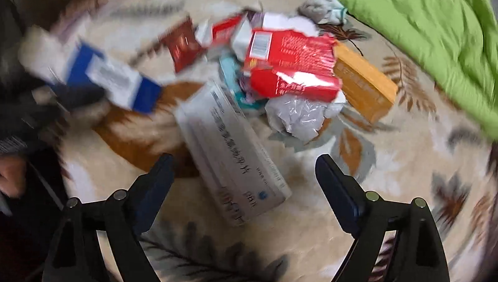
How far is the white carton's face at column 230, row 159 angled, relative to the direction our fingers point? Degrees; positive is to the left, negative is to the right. 28
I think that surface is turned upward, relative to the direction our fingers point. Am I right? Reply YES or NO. YES
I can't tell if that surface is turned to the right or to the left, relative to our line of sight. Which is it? Left.
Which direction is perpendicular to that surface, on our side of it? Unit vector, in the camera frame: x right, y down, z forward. (-0.40, -0.08, -0.91)
